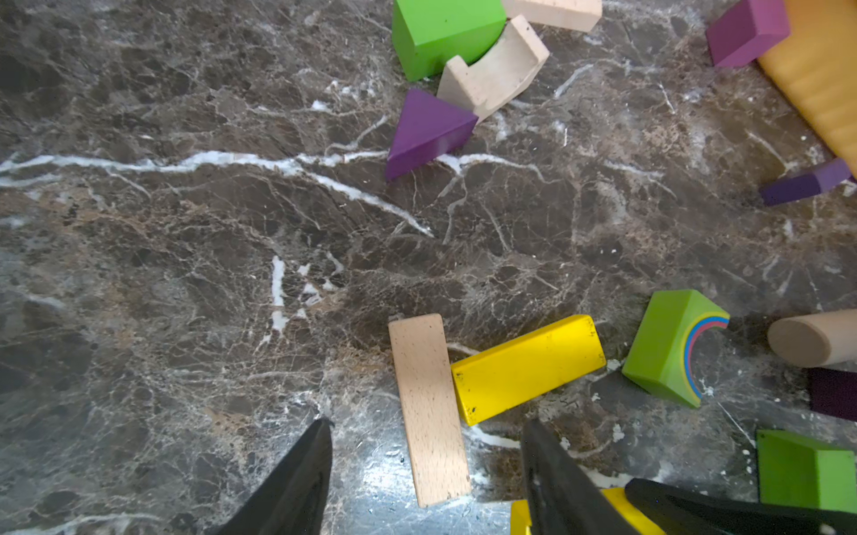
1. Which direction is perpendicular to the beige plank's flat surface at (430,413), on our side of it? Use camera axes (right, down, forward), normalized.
(0.16, -0.11, -0.98)
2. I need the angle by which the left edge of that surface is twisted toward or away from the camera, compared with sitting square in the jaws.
9° toward the camera
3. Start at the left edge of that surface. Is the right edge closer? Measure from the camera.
no
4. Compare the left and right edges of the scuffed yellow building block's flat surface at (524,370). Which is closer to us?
the left edge
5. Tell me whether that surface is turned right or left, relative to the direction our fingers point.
right
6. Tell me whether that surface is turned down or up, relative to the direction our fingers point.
up
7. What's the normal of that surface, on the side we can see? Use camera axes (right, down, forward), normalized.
(0.17, -0.12, -0.98)
